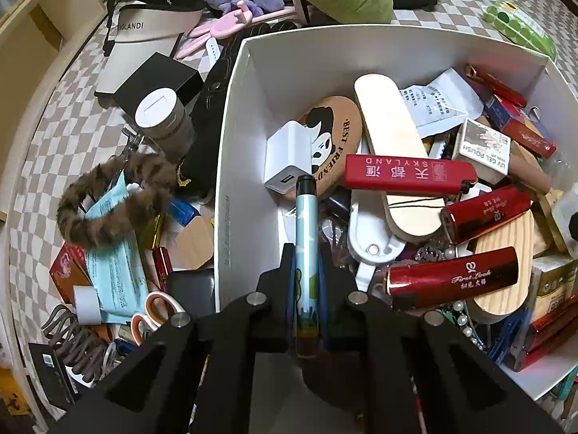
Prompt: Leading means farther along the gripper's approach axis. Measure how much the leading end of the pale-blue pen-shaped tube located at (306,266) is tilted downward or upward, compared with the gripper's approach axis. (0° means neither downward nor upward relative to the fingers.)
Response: upward by 55 degrees

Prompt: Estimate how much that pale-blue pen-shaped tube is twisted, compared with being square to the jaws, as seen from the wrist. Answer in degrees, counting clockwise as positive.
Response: 0

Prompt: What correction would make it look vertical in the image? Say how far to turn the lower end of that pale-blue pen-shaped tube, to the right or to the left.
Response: 0 degrees

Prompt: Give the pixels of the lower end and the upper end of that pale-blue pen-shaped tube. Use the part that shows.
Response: (306,356) and (306,175)

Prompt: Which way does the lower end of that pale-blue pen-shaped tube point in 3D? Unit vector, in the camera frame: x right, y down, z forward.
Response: [-0.02, 0.98, -0.22]

